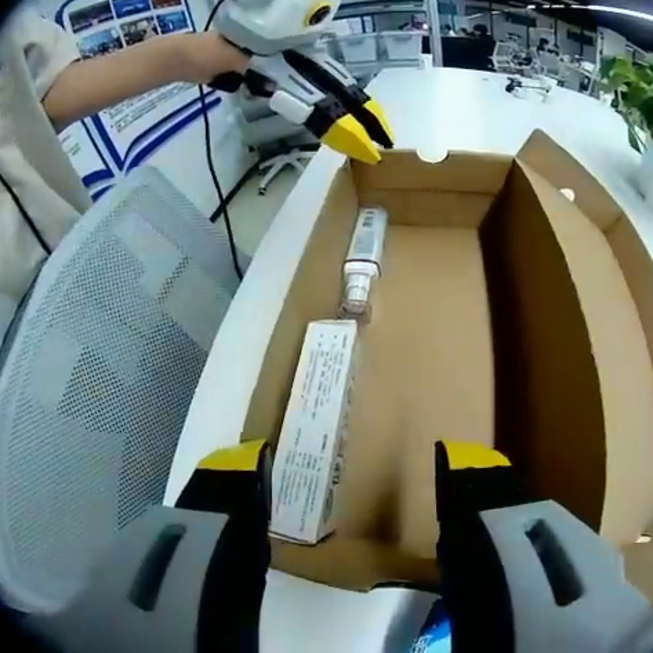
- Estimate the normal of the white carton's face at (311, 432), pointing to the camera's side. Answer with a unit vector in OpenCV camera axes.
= x=-0.18, y=-0.52, z=-0.84
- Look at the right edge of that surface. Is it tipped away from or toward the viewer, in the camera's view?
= Toward.
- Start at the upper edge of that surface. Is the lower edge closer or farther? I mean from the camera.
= Closer.
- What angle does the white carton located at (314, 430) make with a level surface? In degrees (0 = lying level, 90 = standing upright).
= 1 deg.
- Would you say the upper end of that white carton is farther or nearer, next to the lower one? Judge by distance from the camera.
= Farther.
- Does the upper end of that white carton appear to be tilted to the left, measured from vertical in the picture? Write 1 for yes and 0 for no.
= 0
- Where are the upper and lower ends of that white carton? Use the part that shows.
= (337, 317) and (292, 541)
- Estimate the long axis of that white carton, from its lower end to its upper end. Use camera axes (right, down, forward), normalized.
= x=0.20, y=-0.86, z=0.48
